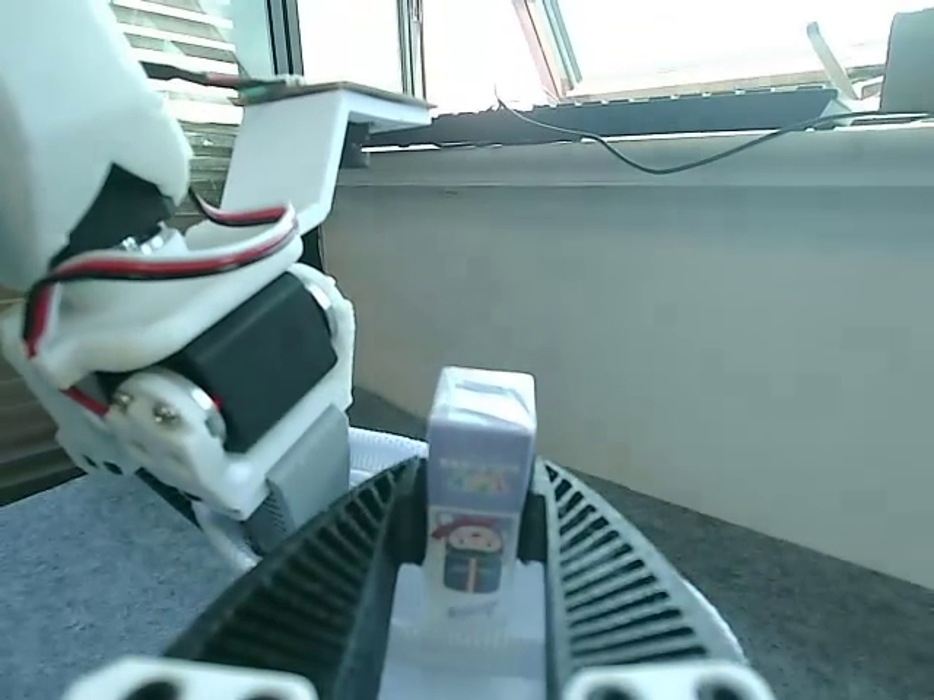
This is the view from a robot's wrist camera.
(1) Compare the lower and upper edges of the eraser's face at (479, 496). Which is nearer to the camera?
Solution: the upper edge
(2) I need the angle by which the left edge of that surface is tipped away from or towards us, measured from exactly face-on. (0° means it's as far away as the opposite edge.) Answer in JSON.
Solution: {"direction": "away", "degrees": 5}
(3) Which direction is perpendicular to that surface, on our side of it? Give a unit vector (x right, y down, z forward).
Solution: x=-0.08, y=0.34, z=-0.94
